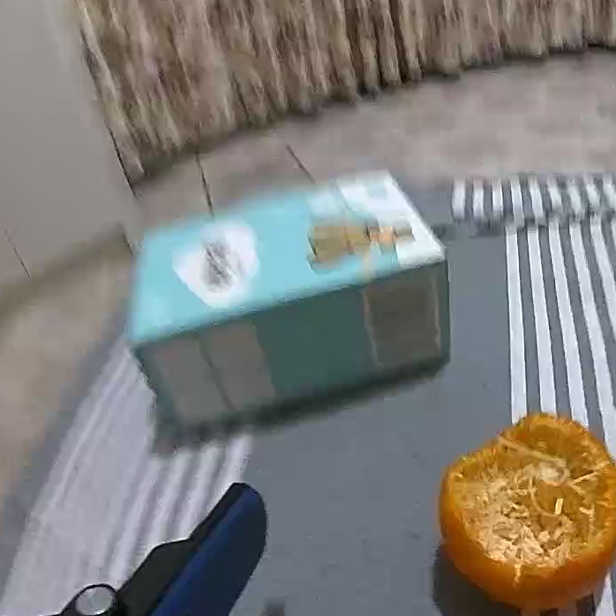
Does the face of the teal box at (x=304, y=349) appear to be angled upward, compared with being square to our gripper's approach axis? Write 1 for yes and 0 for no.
0
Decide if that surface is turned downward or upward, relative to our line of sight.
down
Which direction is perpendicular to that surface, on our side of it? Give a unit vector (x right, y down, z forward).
x=0.14, y=0.50, z=-0.85
